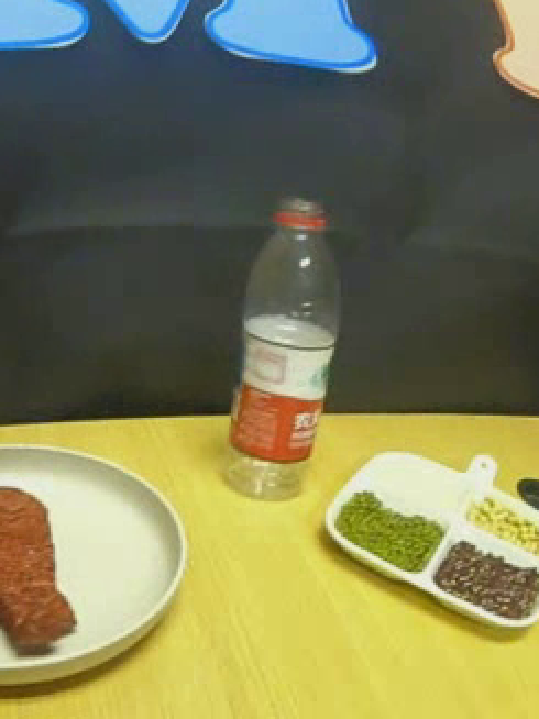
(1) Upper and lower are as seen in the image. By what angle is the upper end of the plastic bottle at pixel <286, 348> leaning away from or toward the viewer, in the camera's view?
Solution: toward by 10 deg
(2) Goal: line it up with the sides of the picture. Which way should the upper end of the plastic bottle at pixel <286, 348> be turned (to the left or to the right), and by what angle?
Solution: turn it left by 7 deg
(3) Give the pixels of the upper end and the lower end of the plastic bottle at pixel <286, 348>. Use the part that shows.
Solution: <299, 198> and <260, 498>
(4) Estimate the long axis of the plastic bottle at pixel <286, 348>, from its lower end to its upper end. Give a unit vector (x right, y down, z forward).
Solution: (0.15, -0.97, -0.19)
